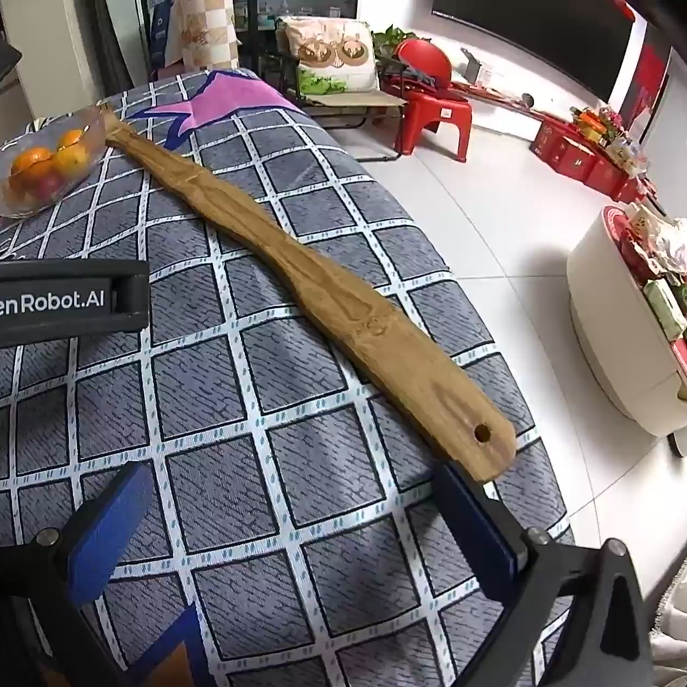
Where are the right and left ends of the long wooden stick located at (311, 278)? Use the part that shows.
(504, 470) and (94, 119)
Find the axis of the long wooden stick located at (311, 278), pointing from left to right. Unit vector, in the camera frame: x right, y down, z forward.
[0.69, 0.67, -0.28]
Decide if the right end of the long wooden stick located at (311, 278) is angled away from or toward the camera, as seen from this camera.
toward the camera
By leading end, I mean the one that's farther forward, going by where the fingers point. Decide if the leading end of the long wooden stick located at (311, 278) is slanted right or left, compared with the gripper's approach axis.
left
